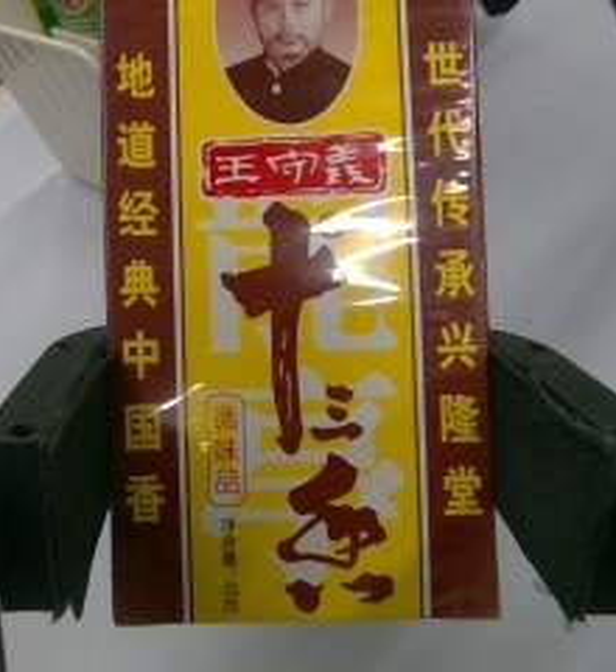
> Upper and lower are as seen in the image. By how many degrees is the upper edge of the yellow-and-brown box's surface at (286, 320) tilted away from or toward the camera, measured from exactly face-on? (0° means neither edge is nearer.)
Away by 2 degrees.
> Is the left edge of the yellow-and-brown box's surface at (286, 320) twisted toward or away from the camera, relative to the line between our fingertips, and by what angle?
Away by 3 degrees.
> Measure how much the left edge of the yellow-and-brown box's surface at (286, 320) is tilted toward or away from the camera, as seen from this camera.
Toward by 2 degrees.
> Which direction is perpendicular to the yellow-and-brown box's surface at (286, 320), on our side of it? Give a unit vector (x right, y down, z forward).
x=0.08, y=-0.02, z=-1.00
